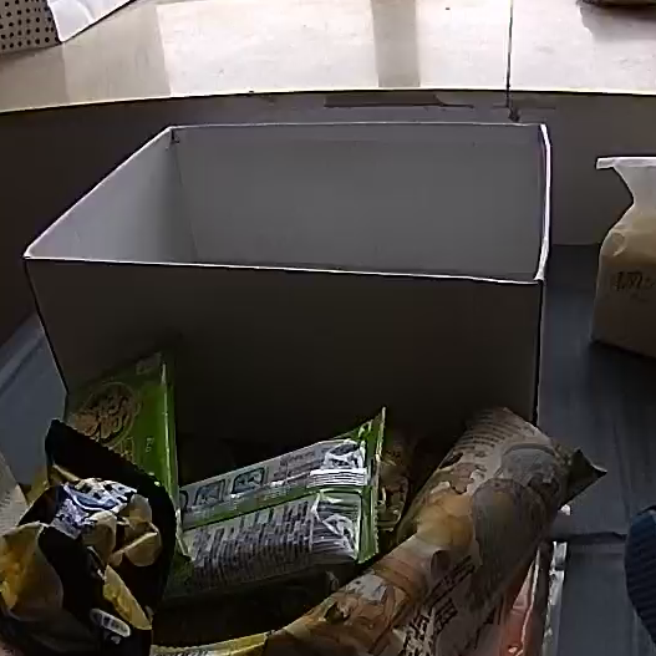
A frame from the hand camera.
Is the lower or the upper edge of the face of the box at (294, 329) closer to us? upper
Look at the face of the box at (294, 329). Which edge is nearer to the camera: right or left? right
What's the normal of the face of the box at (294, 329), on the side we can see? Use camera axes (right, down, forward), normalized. x=-0.26, y=0.56, z=-0.79
